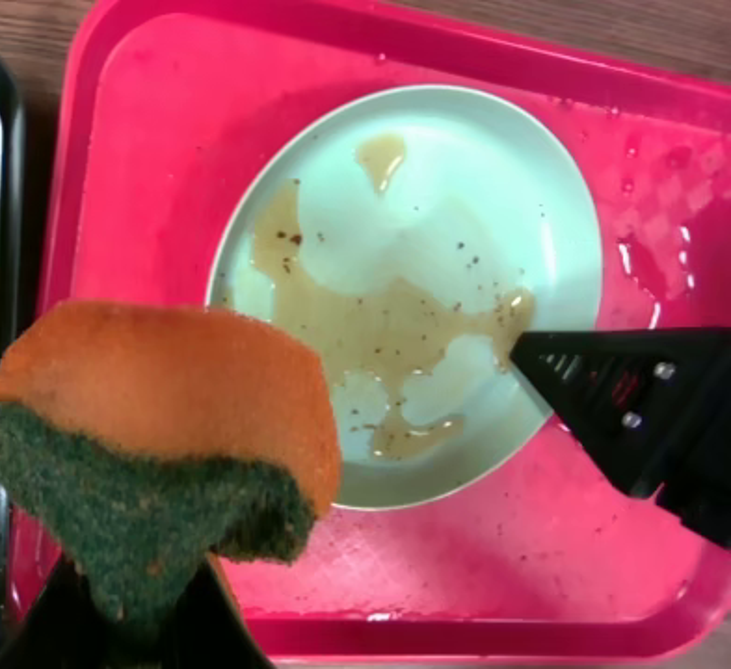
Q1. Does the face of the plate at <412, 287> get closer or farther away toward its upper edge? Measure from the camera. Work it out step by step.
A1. Normal (right, down, forward): [0.48, 0.23, -0.85]
Result: Closer

